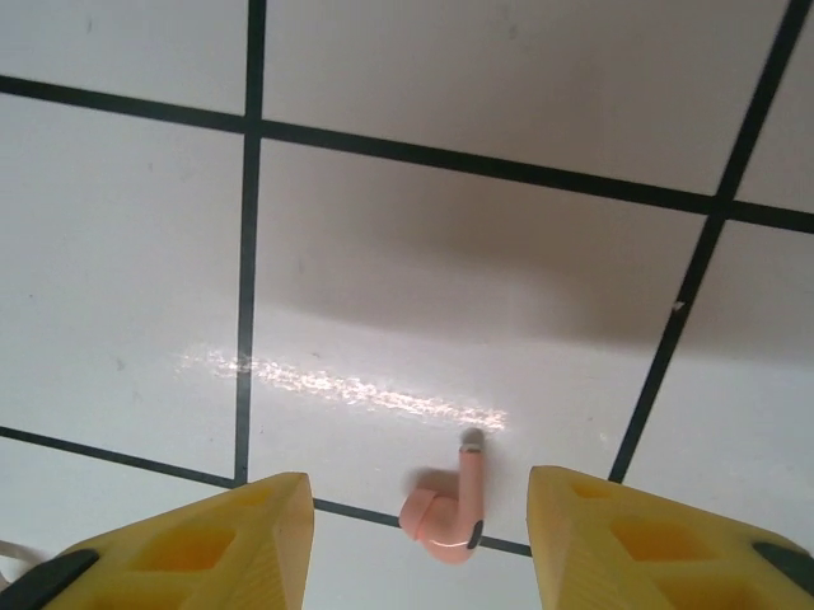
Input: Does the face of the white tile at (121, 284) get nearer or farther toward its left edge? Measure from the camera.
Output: Farther
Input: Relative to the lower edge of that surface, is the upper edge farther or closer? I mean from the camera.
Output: Closer
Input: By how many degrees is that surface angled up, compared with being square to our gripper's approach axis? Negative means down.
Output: 5
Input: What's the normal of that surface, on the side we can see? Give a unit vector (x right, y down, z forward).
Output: [-0.14, 0.35, -0.93]
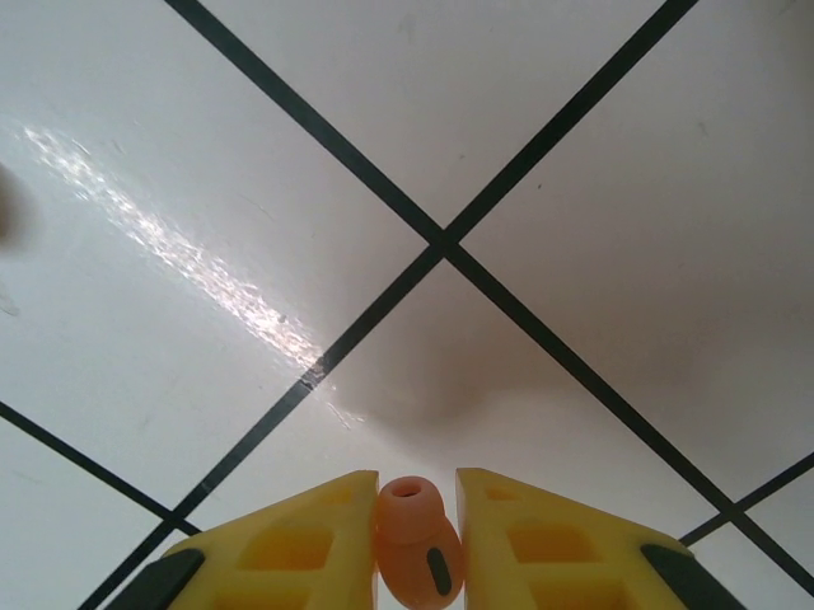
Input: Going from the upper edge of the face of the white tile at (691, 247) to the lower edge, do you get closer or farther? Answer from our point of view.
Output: Farther
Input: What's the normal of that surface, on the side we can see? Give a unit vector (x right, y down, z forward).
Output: [-0.03, 0.36, -0.93]
